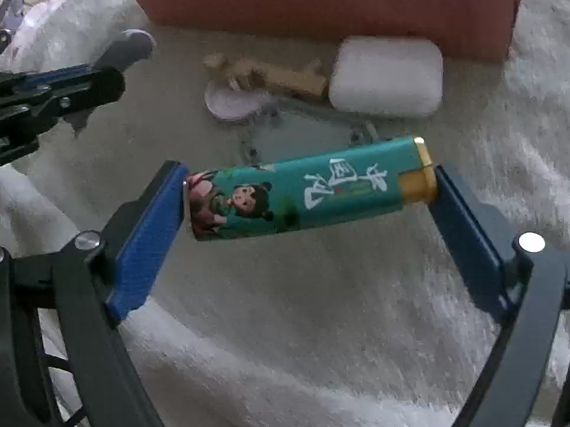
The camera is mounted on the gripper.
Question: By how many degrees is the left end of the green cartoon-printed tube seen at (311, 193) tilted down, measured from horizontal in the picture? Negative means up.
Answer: 10

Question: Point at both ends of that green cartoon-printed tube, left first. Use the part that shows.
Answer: (187, 210) and (433, 166)

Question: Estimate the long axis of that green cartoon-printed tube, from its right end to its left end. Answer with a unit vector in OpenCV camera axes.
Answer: (-0.98, 0.16, 0.08)

